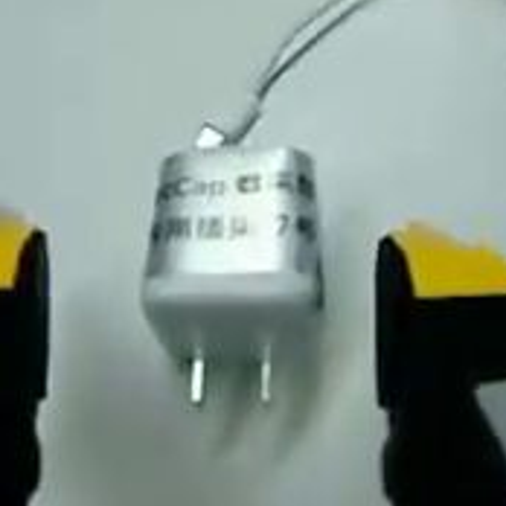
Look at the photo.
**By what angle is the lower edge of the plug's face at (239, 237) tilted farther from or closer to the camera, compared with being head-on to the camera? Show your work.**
Normal (right, down, forward): x=-0.01, y=-0.53, z=-0.85
Result: closer by 34 deg

